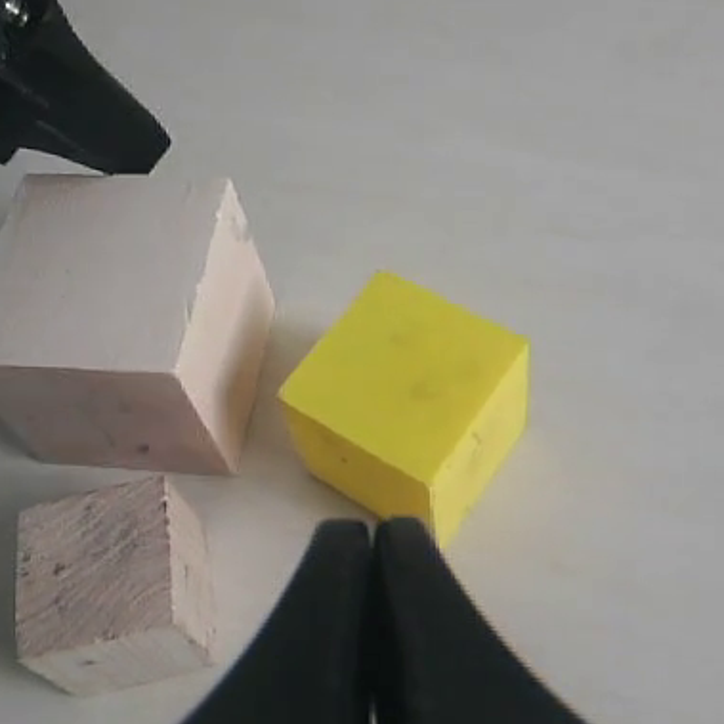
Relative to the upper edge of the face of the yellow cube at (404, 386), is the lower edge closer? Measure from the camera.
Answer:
Yes
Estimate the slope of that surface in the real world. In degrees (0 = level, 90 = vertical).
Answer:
0°
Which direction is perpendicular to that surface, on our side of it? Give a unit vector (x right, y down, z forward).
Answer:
[-0.12, -0.51, -0.85]
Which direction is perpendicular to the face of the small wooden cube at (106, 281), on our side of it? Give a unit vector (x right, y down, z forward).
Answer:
[-0.11, -0.52, -0.85]
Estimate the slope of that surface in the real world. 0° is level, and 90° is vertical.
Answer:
1°
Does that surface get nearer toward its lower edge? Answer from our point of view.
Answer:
Yes
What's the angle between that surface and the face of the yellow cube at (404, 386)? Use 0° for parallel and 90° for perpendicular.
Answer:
1°
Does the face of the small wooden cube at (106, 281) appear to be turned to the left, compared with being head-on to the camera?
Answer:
Yes
